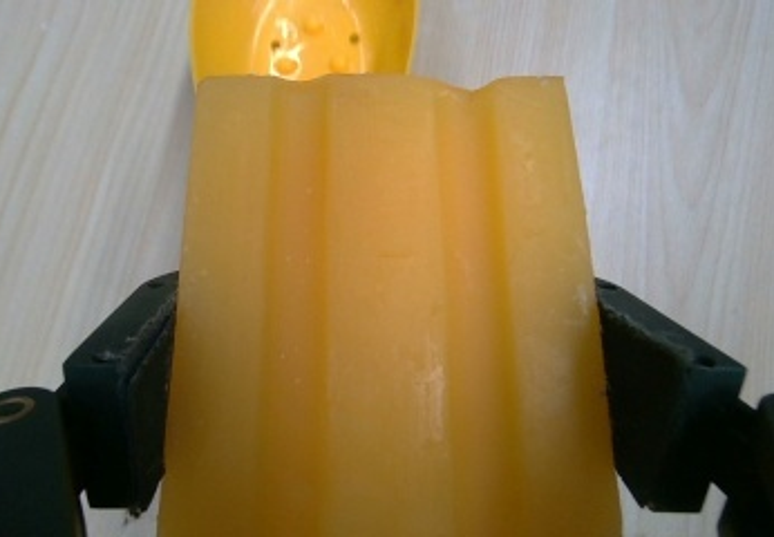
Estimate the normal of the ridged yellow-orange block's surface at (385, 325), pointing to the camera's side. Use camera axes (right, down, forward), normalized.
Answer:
(0.09, -0.19, -0.98)
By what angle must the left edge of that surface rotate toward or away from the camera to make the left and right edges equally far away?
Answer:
turn it 5 degrees away from the camera
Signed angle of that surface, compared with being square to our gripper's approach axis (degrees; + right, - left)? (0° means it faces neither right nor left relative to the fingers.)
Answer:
-2
